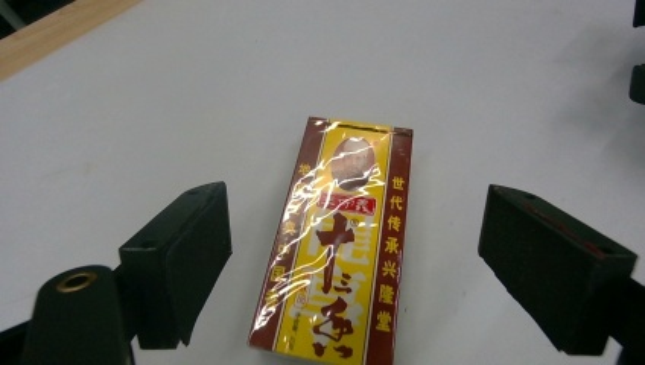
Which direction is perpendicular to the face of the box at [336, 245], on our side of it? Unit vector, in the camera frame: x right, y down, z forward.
(-0.04, -0.49, -0.87)
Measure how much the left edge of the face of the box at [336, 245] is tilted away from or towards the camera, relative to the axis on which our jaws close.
2° away from the camera
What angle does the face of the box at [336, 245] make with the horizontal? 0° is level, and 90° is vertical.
1°
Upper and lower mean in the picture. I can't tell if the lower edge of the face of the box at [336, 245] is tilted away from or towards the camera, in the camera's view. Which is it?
Towards the camera
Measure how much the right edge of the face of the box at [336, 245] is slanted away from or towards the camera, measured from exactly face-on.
0°
